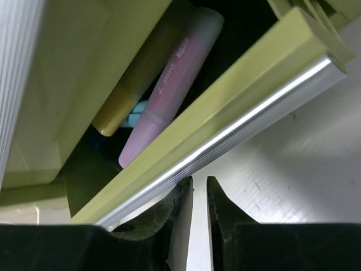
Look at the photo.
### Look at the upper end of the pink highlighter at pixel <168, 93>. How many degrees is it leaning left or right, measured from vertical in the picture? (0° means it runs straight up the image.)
Right by 31°

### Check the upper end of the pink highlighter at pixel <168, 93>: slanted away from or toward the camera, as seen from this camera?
Toward

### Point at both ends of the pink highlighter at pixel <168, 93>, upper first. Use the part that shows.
<216, 12> and <124, 168>

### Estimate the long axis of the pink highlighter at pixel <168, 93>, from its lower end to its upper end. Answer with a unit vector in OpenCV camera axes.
[0.52, -0.82, -0.26]

